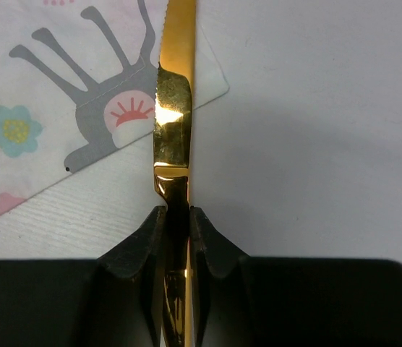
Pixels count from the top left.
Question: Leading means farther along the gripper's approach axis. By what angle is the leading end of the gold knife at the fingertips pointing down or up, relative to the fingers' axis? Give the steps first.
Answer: Ends: upper (174, 0); lower (178, 346)
Axis, lower to upper (right, down, forward): (-0.01, -1.00, -0.06)
Fingers: (-0.05, -0.76, 0.65)
Result: up by 44°

